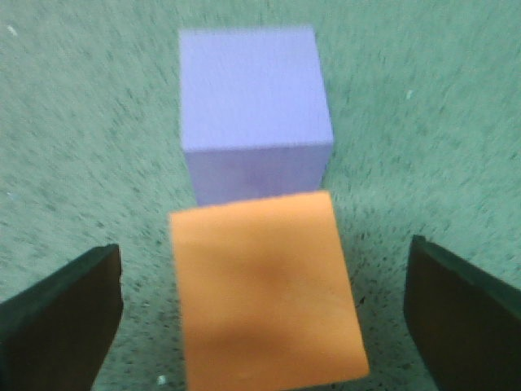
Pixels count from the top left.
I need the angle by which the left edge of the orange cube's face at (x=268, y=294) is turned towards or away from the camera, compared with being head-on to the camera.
1° towards

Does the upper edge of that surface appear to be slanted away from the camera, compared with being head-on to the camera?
yes

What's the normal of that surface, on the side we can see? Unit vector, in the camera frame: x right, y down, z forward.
[0.00, -0.42, -0.91]

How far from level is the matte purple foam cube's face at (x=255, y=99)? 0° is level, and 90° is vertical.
2°

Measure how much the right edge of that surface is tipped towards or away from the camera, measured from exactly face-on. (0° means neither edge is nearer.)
0°

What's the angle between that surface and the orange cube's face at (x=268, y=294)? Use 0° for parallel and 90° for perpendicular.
2°

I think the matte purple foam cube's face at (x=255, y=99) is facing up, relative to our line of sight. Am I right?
yes

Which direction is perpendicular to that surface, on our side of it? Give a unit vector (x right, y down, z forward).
[0.01, -0.40, -0.92]

